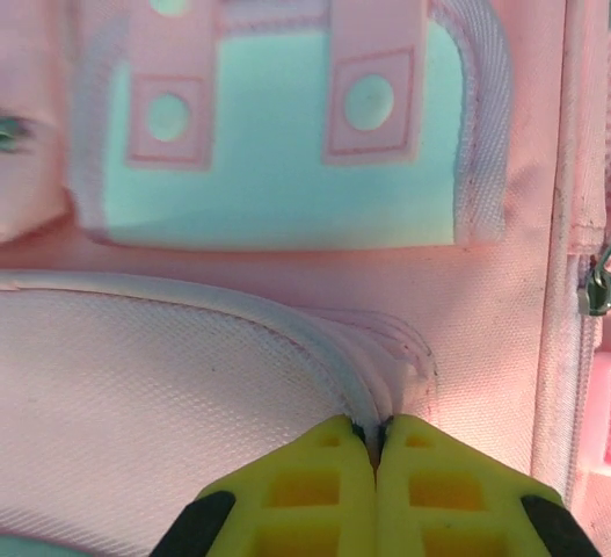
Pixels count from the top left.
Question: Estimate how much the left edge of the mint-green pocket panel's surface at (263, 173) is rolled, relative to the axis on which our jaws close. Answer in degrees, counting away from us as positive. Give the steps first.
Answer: Normal (right, down, forward): [-0.34, 0.02, -0.94]
Line between the fingertips: [0.99, 0.00, -0.16]
Result: 10

